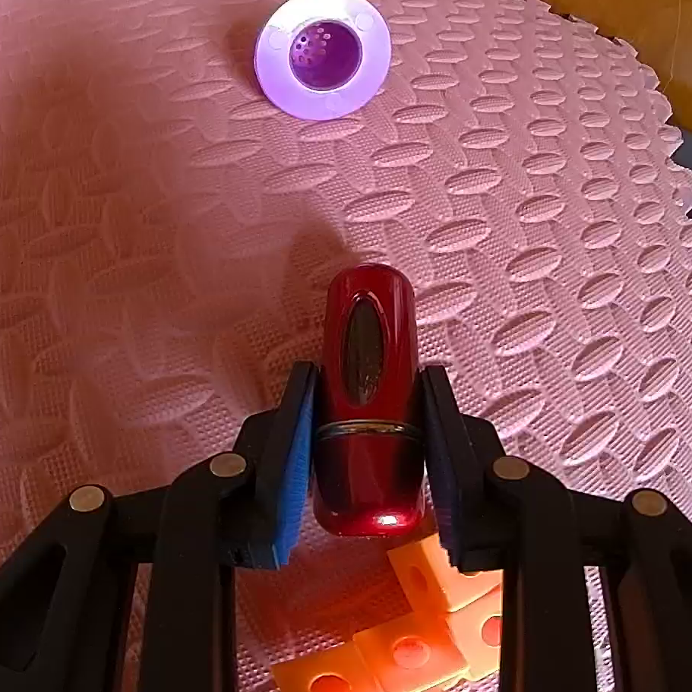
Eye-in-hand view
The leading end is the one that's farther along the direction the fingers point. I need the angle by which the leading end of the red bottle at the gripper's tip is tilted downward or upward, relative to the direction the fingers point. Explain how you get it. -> Ends: upper (375, 264); lower (365, 536)
Axis, lower to upper (right, down, forward): [0.06, -0.91, 0.40]
Fingers: [0.04, -0.44, 0.90]
Result: up by 40°
